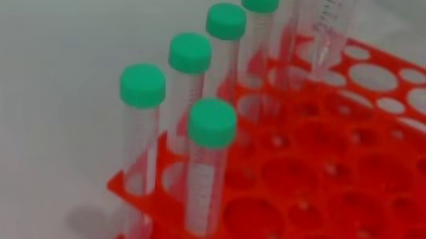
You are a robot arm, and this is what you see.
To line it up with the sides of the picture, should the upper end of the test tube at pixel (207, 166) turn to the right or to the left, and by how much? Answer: Turn it 7 degrees to the left
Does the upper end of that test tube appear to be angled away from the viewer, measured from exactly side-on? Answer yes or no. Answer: No
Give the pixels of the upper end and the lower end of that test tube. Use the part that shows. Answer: (214, 99) and (199, 237)
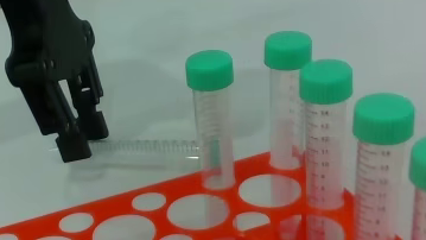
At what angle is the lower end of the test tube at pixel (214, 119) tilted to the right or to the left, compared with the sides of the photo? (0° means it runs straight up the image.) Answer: 4 degrees to the right
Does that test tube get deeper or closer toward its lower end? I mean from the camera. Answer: Deeper
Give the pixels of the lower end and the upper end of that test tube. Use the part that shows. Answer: (220, 188) and (209, 50)
